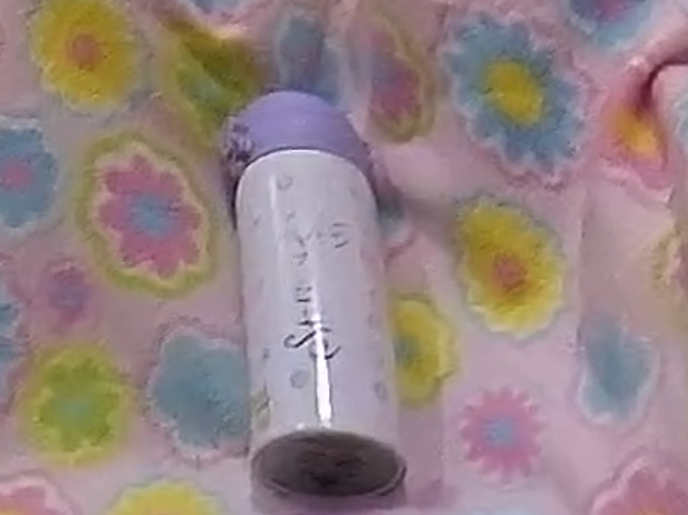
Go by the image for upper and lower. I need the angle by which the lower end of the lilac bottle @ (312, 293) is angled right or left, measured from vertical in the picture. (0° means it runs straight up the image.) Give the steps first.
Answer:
Ends: lower (324, 497); upper (289, 92)
Result: right by 5°
